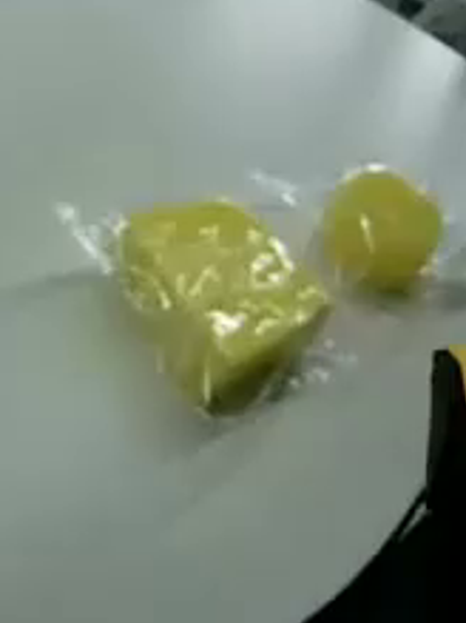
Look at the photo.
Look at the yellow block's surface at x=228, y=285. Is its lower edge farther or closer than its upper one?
Closer.

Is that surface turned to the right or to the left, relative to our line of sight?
Right.

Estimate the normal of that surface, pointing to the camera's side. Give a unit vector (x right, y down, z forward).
(0.41, -0.59, -0.70)

